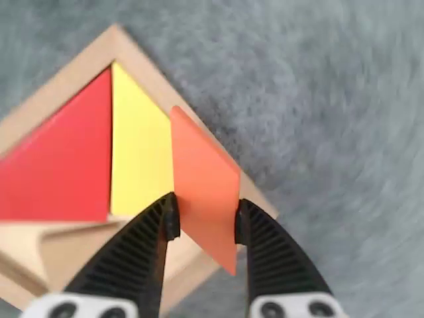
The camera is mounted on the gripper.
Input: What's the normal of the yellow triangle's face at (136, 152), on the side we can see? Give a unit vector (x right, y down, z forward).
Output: (0.27, 0.27, -0.92)
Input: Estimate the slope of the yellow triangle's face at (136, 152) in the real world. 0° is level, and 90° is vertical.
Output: 1 degree
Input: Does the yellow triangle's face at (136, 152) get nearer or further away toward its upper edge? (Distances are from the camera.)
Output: nearer
